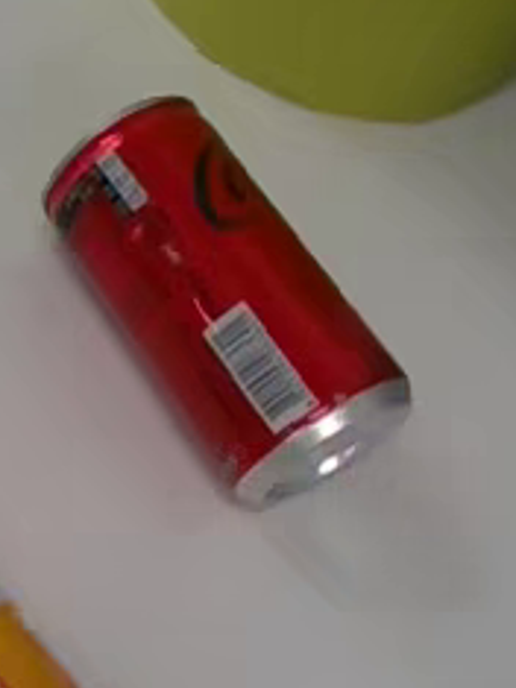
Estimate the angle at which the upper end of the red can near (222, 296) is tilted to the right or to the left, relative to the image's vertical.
left by 35°
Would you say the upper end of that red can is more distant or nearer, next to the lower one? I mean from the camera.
more distant
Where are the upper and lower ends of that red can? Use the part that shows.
(104, 126) and (340, 469)
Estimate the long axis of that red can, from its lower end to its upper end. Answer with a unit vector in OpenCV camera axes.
[-0.54, -0.80, 0.27]
